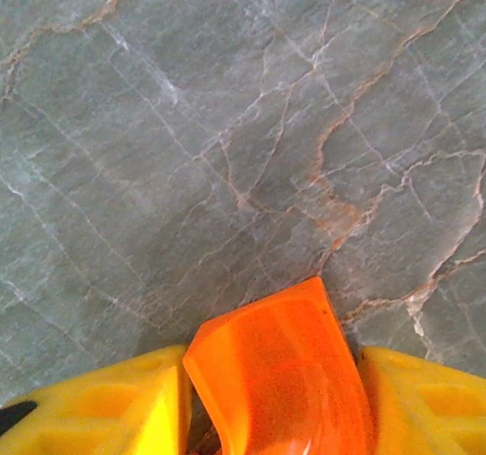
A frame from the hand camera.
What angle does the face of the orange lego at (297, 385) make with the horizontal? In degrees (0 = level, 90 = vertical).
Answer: 15°
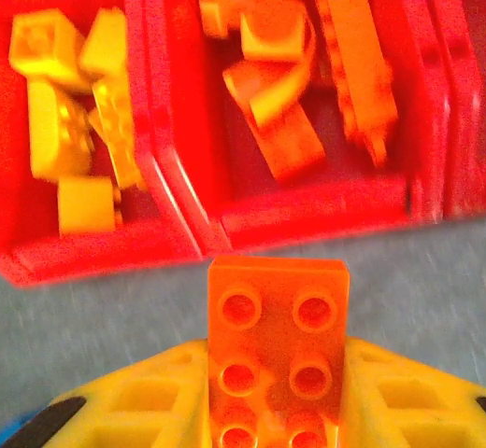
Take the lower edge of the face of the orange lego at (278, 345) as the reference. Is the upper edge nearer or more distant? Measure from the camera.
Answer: nearer
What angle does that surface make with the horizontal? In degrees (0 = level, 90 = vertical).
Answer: 19°
